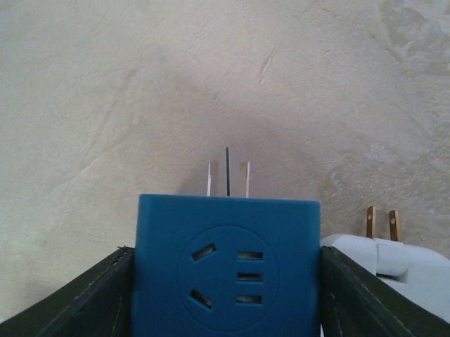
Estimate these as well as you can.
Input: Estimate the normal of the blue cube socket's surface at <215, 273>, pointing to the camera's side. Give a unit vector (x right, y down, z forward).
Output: x=0.03, y=-0.16, z=-0.99
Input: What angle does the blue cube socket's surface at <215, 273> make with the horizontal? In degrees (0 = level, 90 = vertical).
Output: 2°.
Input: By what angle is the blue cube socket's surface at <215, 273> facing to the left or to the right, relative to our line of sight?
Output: 0°.
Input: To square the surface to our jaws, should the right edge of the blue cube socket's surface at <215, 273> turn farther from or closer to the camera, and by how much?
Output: Turn it 3° closer to the camera.
